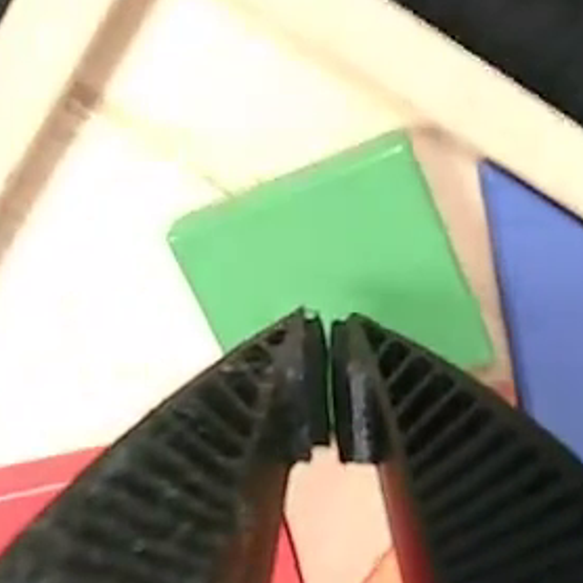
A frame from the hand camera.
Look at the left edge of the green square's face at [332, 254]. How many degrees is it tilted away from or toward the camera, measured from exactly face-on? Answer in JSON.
{"direction": "away", "degrees": 4}
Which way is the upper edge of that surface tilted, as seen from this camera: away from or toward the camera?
toward
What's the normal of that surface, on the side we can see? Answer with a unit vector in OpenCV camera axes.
(-0.10, 0.38, -0.92)
